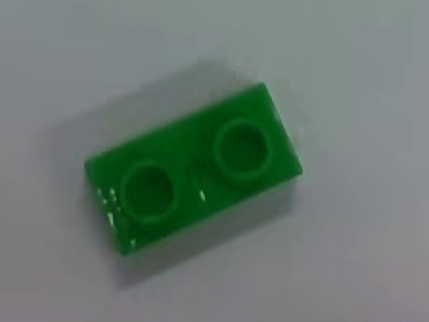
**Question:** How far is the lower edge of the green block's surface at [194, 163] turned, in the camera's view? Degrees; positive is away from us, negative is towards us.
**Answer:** -6

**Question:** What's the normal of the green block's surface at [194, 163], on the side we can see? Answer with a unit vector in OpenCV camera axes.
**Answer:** (-0.01, -0.11, -0.99)

